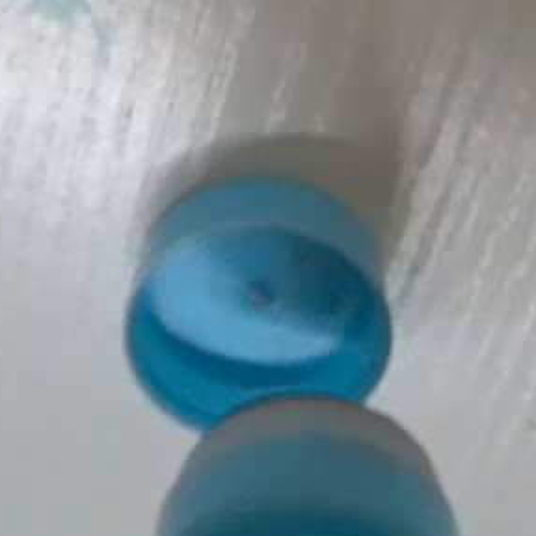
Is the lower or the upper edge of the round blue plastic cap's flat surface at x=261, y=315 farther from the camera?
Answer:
lower
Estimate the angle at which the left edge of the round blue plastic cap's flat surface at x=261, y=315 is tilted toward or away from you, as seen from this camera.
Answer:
toward by 1 degree
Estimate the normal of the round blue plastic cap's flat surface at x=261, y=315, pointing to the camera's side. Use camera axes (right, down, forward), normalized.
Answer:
[0.01, 0.51, -0.86]
